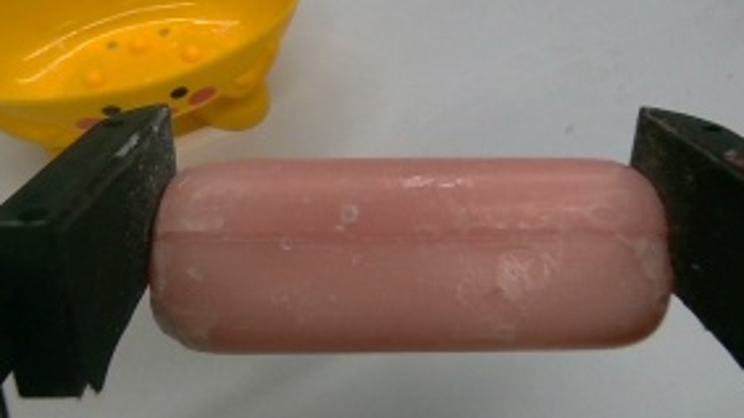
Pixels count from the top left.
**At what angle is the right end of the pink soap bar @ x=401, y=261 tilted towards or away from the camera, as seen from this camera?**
Away by 7 degrees.

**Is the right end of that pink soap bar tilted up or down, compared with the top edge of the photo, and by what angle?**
Up by 2 degrees.

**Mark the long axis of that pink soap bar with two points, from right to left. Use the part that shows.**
x=669, y=249 and x=151, y=271

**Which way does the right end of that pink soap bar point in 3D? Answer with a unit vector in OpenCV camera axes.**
x=1.00, y=-0.04, z=0.05

